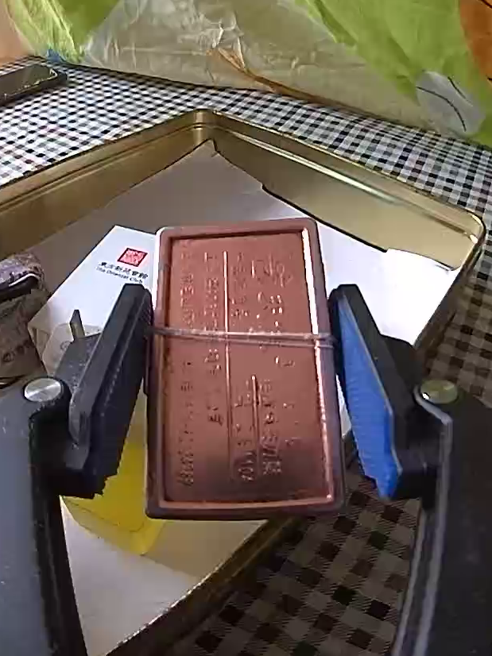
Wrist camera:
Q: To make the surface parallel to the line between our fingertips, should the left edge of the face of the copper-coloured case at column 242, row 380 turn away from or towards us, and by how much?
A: turn it 5° towards us
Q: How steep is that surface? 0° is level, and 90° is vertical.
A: 20°
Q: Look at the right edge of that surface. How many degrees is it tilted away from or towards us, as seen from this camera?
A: 4° towards us
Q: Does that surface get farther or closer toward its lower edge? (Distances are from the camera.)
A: closer
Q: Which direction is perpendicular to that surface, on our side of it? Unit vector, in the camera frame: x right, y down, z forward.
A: [-0.06, -0.37, -0.93]
